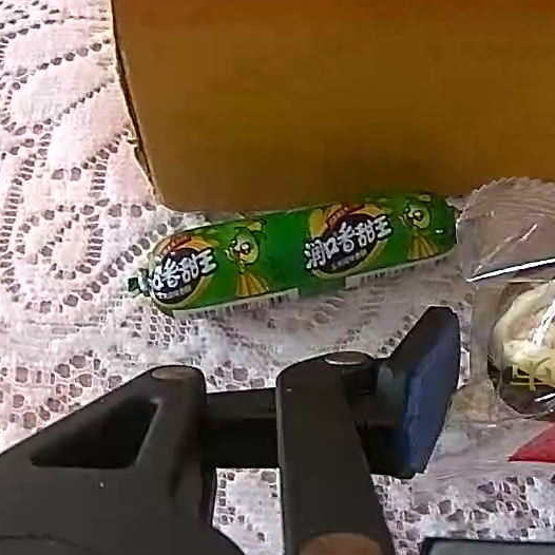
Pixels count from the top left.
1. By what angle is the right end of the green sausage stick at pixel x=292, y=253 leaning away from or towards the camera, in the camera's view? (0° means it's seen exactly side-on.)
5° away
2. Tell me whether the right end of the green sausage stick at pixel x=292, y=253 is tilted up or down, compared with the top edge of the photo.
up
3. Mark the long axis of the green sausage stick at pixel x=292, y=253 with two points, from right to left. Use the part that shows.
x=458, y=220 and x=128, y=283
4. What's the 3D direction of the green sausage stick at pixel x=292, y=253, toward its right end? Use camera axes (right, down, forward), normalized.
(0.98, -0.20, 0.06)
